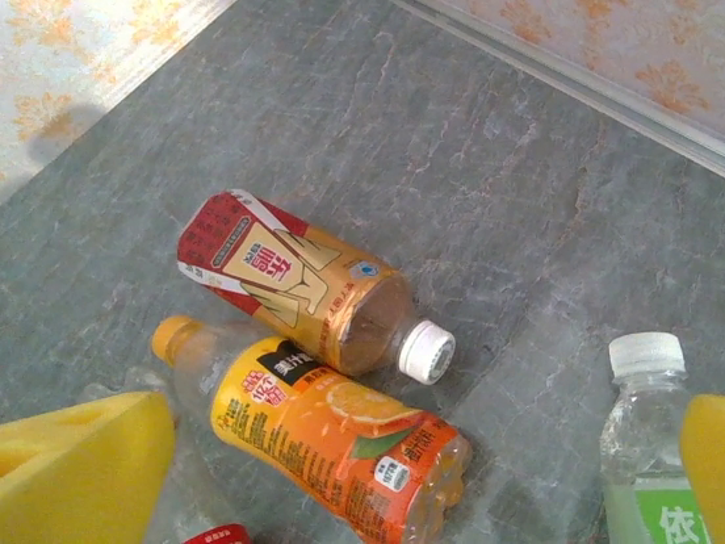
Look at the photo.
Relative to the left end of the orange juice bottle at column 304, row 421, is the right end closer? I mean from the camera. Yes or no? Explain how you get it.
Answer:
Ends: right column 452, row 513; left column 157, row 328
Axis, left to right (right, down, forward): [0.77, 0.31, -0.56]
Result: Yes
